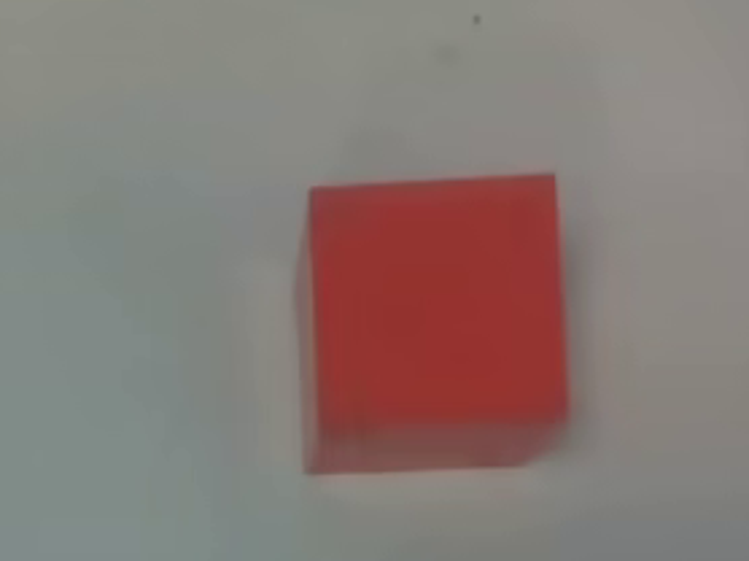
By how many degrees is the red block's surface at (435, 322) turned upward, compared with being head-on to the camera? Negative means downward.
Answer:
15
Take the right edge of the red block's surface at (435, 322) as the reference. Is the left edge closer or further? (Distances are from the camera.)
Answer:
closer
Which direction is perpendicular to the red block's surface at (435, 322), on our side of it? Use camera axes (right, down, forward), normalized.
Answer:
[0.12, -0.28, -0.95]
